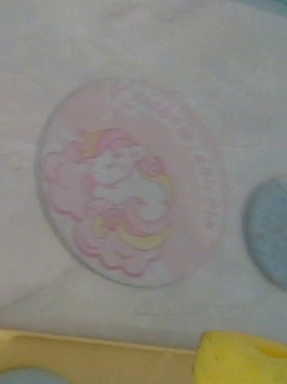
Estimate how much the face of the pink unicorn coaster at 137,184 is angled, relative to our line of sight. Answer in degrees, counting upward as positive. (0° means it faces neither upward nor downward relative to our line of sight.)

14

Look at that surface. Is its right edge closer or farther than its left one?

Farther

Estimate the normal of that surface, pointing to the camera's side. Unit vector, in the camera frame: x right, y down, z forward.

[0.56, -0.19, -0.81]

